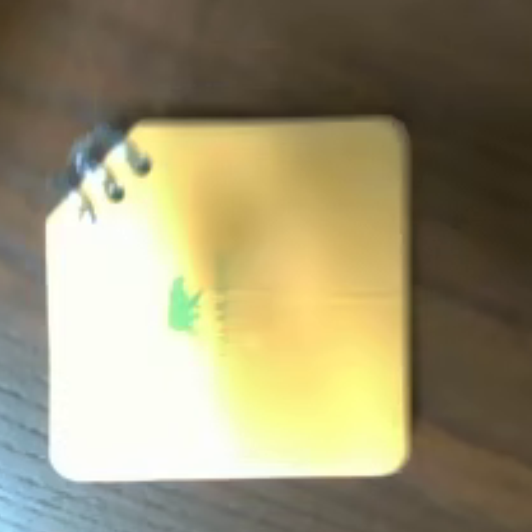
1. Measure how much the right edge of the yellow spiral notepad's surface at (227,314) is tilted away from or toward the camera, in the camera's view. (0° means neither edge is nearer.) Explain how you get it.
Normal (right, down, forward): x=0.05, y=0.03, z=-1.00
Result: 0 degrees.
